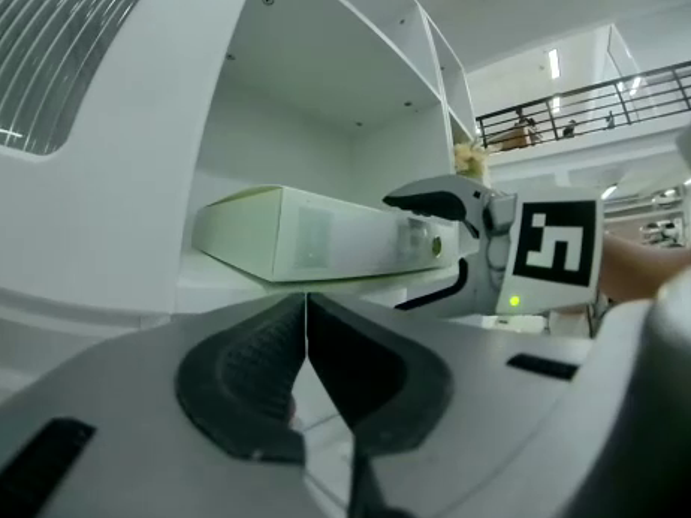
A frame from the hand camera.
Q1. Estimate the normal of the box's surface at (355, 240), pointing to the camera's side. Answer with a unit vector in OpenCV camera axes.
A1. x=0.72, y=0.19, z=-0.67

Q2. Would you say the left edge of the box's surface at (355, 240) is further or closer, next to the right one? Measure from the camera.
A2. Closer.

